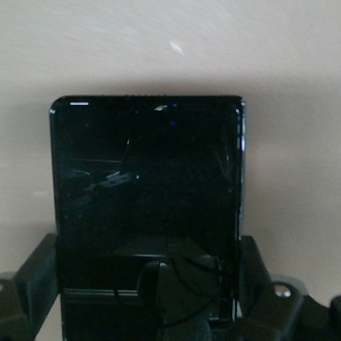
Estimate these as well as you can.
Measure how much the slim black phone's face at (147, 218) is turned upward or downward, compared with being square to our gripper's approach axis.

Up by 1°

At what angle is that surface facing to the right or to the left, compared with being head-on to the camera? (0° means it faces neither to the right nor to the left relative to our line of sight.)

Left by 5°

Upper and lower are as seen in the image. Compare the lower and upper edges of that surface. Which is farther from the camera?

Lower

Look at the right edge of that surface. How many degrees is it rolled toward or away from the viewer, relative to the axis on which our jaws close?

Toward by 1°

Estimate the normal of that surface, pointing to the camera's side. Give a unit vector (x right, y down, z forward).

[-0.02, 0.24, -0.97]

